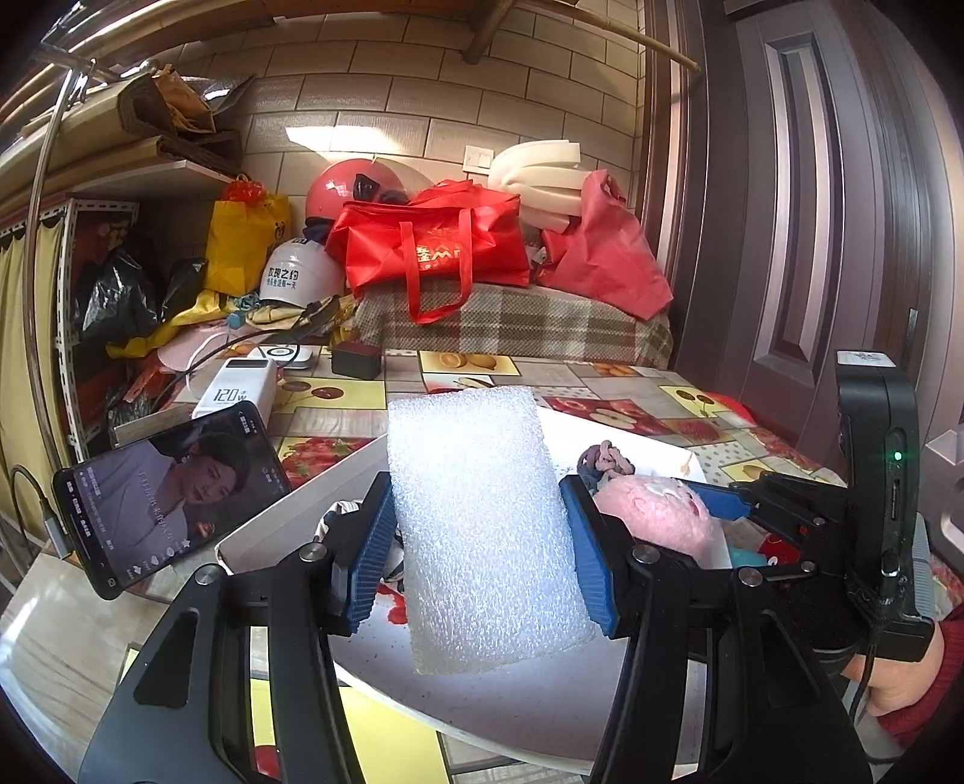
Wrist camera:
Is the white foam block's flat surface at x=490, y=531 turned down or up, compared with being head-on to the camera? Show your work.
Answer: Normal (right, down, forward): [0.05, -0.51, -0.86]
Result: up
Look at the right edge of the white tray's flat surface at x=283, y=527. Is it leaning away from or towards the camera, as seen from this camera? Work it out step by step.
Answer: Normal (right, down, forward): [0.95, -0.01, -0.32]
Result: away
